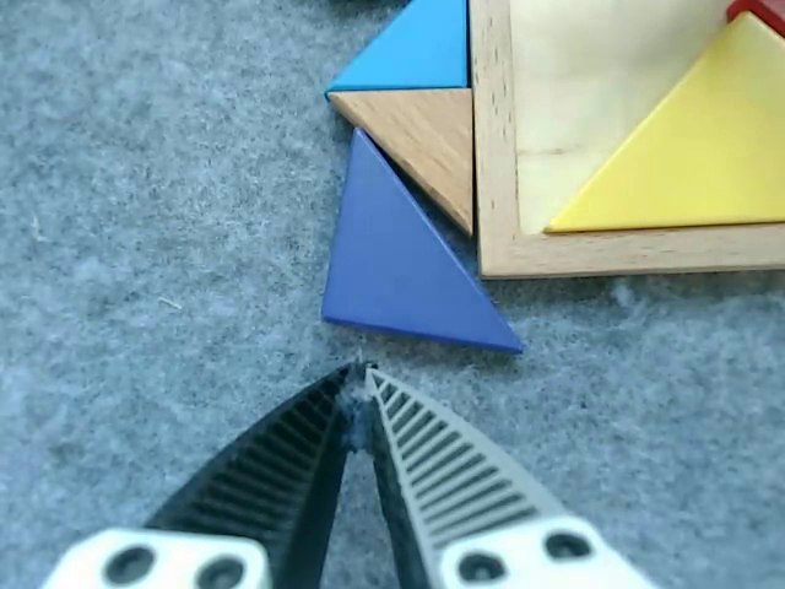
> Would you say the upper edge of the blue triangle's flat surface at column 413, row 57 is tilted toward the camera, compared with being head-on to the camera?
No
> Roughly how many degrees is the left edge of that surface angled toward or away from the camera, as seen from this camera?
3 degrees away from the camera
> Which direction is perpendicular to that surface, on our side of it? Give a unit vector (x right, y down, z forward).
[-0.07, -0.09, -0.99]
